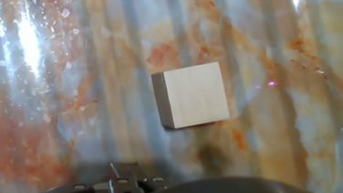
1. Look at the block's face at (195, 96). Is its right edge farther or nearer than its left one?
farther
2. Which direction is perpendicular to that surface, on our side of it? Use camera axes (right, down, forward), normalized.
[0.28, -0.01, -0.96]
